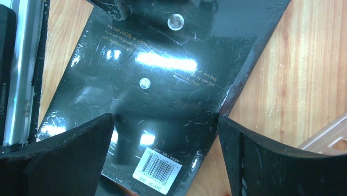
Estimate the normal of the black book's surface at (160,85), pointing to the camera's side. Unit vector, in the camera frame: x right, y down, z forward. (-0.06, 0.04, -1.00)
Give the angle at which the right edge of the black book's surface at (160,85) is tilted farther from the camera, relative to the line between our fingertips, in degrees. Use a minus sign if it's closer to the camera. -3
